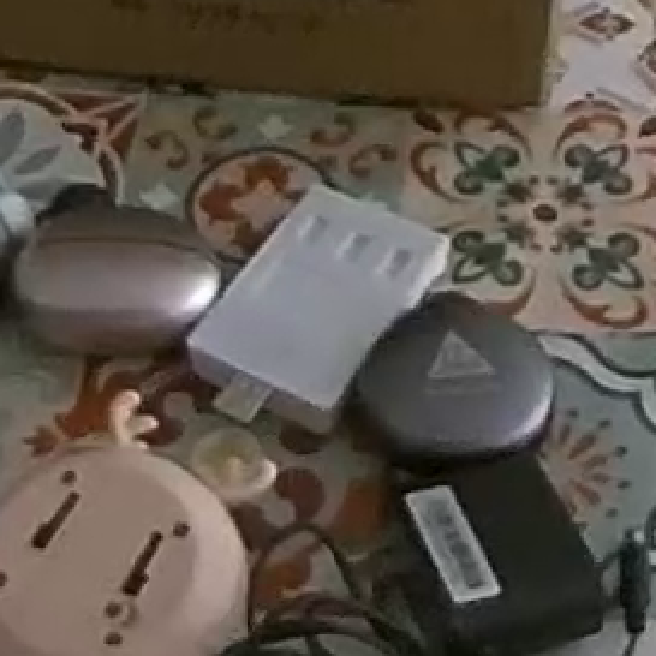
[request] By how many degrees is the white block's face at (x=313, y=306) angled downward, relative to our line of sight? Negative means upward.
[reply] -39
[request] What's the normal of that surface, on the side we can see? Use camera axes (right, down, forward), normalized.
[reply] [-0.01, -0.62, -0.79]
